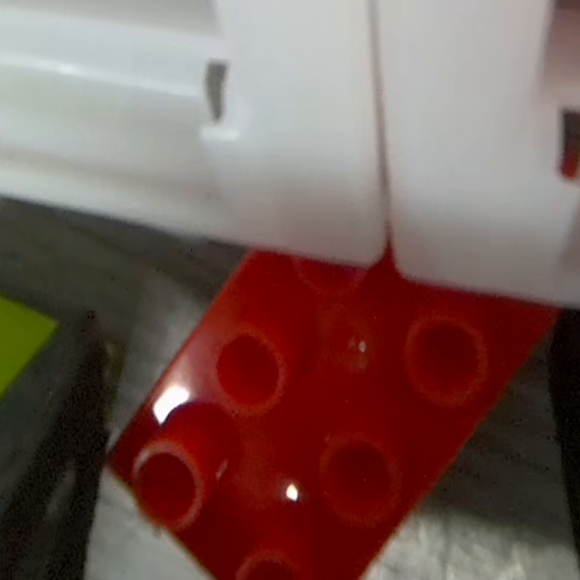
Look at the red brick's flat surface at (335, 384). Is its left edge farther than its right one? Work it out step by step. Normal (right, down, forward): x=-0.21, y=0.39, z=-0.90
Result: Yes
